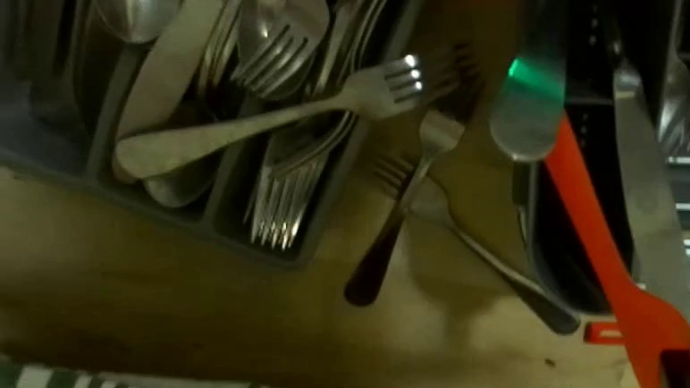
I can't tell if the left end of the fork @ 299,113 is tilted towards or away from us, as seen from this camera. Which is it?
away

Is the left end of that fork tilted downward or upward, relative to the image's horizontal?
down

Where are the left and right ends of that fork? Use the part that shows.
118,164 and 457,69

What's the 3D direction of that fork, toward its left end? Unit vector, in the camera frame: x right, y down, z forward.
(-0.89, 0.27, 0.36)

